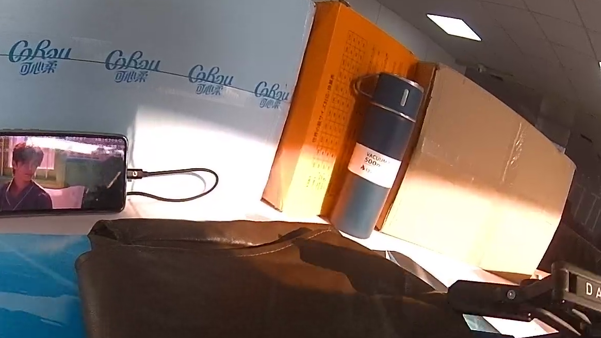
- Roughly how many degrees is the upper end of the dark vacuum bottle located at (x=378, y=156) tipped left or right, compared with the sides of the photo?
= 19 degrees right
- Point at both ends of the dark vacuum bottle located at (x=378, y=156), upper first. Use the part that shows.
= (x=402, y=77) and (x=349, y=234)
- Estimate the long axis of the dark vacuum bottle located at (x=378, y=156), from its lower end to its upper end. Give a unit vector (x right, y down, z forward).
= (0.30, -0.93, -0.19)
